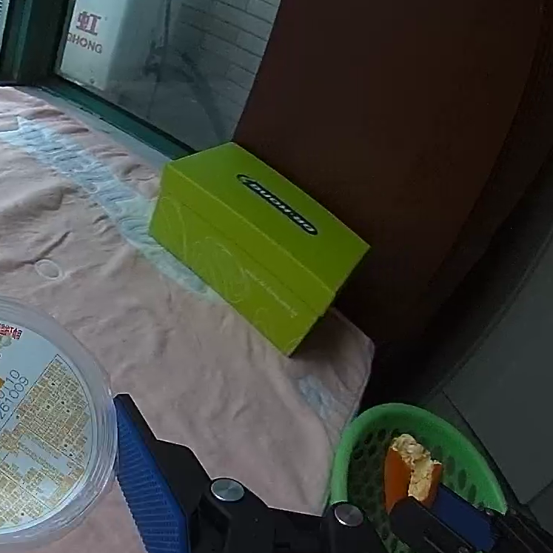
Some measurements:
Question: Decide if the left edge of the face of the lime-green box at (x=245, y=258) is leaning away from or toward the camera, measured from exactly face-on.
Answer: Away from the camera.

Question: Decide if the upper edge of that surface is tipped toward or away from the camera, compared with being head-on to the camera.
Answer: Toward the camera.

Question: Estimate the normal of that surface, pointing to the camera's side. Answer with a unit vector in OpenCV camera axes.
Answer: x=-0.43, y=0.34, z=-0.84

